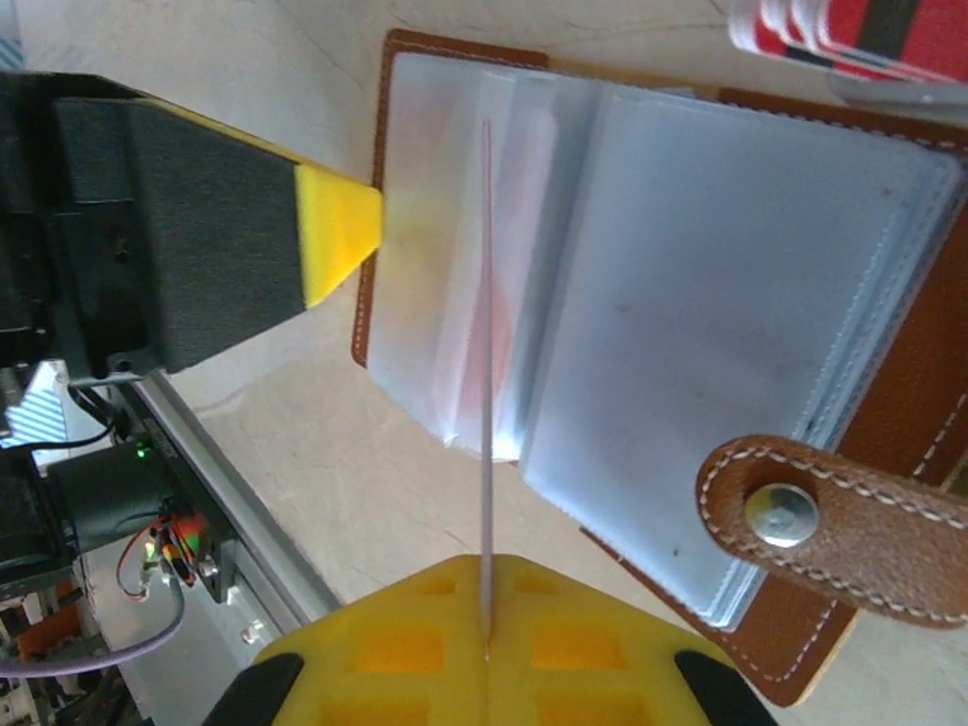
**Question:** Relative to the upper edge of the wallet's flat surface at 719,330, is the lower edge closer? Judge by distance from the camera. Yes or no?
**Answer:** No

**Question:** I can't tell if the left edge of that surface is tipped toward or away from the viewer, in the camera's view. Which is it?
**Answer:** Away

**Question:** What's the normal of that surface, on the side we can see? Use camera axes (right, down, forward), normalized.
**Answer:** [-0.70, 0.22, -0.68]

